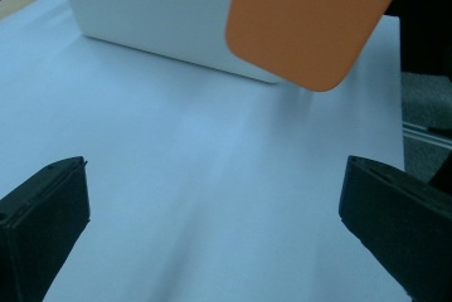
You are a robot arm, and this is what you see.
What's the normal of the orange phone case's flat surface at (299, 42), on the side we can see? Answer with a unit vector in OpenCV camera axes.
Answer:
x=-0.50, y=0.51, z=-0.70
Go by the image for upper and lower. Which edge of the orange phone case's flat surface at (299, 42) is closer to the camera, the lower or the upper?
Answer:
the upper edge
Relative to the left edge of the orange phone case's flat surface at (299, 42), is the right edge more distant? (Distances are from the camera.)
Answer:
no
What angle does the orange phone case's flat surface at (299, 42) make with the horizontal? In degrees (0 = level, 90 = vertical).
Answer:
80°
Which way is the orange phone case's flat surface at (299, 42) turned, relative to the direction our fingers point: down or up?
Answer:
down
